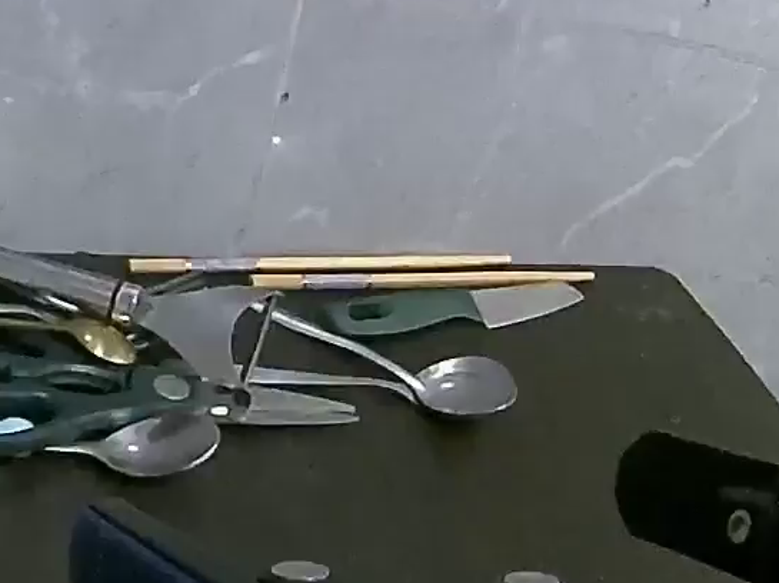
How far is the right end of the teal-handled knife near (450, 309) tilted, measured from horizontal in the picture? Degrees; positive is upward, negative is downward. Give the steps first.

Ends: right (581, 297); left (317, 319)
Result: 5

